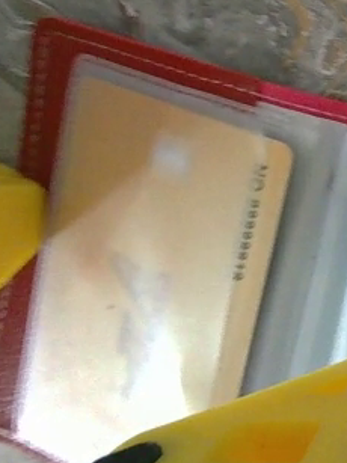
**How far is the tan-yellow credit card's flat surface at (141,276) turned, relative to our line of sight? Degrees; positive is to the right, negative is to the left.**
-44

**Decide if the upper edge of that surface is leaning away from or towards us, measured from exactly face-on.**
towards

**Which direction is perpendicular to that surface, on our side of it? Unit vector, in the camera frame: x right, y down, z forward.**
(-0.65, 0.16, -0.74)

